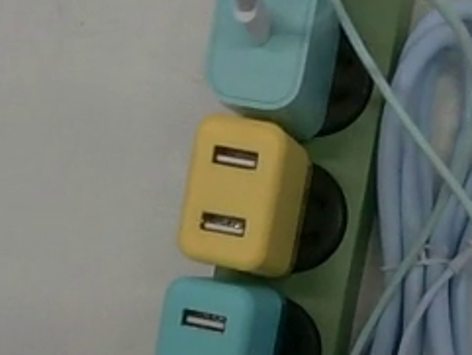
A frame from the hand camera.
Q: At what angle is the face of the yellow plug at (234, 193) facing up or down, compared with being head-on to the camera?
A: Up by 9°.
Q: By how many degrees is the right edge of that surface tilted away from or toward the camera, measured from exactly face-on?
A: Toward the camera by 17°.
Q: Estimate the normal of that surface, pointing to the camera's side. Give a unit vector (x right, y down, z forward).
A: [-0.28, -0.16, -0.95]
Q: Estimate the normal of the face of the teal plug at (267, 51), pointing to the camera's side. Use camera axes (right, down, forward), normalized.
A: [-0.24, -0.17, -0.95]
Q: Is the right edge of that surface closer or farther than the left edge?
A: Closer.
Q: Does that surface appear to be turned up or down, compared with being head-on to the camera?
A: Up.
